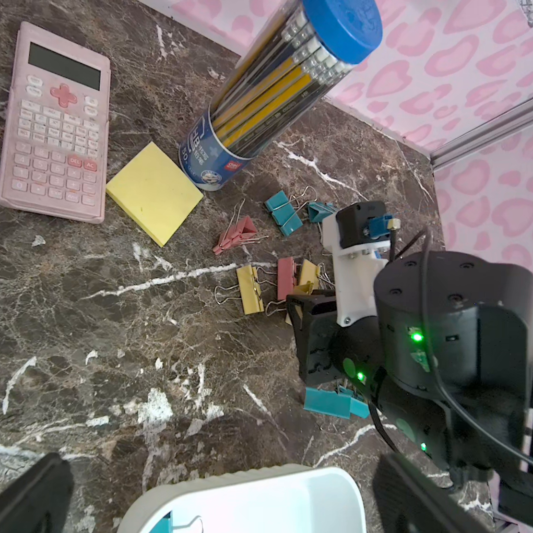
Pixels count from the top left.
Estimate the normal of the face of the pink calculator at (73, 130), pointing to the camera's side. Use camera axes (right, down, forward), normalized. x=0.62, y=-0.25, z=-0.74
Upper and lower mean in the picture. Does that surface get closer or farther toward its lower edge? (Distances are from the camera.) Closer
